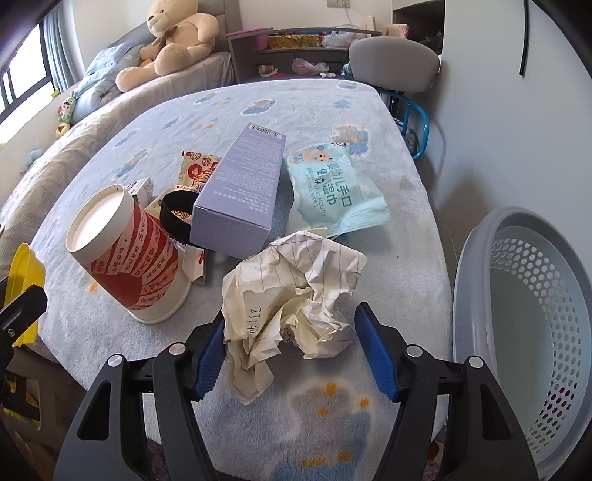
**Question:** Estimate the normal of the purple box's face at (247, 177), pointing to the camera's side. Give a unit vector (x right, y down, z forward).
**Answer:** x=0.37, y=-0.63, z=-0.68

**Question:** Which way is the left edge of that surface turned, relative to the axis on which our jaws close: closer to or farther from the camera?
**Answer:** closer

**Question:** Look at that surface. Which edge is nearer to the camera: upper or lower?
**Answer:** lower

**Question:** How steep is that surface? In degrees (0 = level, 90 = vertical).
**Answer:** 26°

